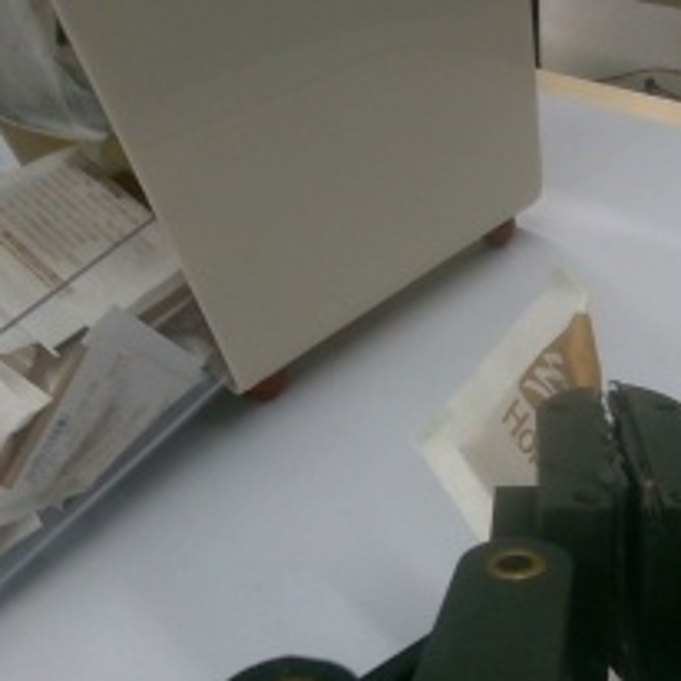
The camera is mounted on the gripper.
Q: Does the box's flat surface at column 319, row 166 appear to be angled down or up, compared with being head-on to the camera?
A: down
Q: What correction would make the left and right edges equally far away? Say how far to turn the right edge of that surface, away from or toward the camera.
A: turn it 36 degrees toward the camera
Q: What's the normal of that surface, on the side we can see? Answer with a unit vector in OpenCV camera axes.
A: x=0.60, y=0.37, z=-0.71
